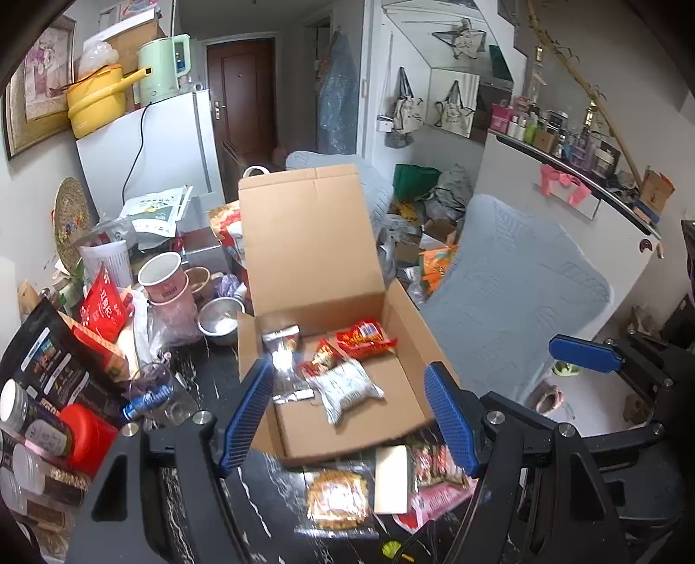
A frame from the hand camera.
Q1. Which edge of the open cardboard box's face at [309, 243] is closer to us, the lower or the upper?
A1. the lower edge

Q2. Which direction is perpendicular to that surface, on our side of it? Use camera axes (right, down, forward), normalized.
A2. (0.22, -0.11, -0.97)

